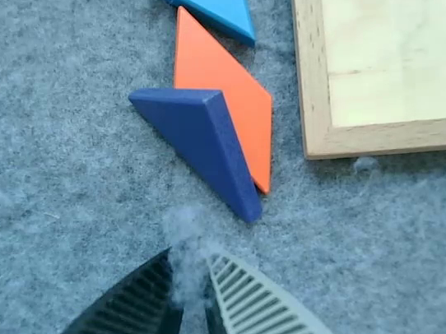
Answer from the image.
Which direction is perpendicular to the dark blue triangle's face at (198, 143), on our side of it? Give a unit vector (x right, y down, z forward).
[-0.67, 0.56, -0.48]
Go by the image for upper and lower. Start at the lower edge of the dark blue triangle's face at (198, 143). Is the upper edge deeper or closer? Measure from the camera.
closer
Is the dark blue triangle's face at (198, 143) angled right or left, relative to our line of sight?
left
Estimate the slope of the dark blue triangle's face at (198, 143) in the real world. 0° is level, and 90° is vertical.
64°
